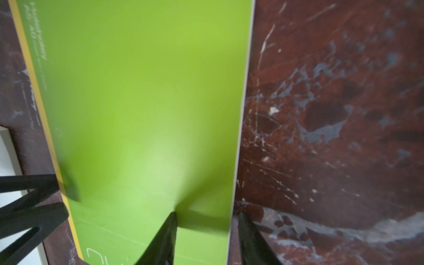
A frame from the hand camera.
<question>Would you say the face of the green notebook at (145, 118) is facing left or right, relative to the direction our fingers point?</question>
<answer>left</answer>
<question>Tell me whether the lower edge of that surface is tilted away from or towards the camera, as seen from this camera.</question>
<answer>away from the camera</answer>
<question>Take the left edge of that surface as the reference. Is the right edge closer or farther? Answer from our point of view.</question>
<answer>closer</answer>
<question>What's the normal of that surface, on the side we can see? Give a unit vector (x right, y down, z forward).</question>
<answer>[-0.21, 0.27, -0.94]</answer>
